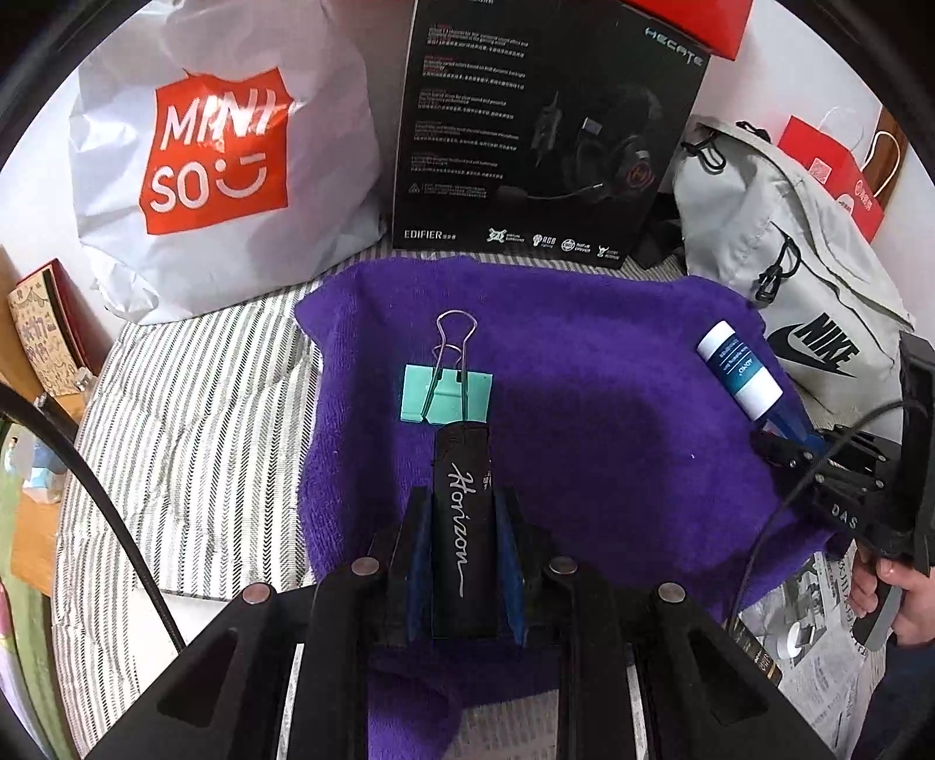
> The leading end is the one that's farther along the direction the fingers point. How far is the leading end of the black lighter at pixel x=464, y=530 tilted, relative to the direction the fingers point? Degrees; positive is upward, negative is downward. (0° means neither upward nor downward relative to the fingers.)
46
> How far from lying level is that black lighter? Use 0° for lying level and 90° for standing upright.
4 degrees.
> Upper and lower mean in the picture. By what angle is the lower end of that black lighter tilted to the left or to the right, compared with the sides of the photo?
Right by 1 degree.
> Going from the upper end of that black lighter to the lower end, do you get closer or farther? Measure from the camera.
Closer.
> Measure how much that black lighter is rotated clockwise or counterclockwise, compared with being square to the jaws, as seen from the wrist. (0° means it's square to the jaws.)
CCW by 1 degree.
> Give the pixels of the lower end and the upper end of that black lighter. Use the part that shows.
x=467, y=639 and x=462, y=420
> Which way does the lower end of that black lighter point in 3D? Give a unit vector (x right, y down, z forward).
[0.03, 0.84, -0.54]
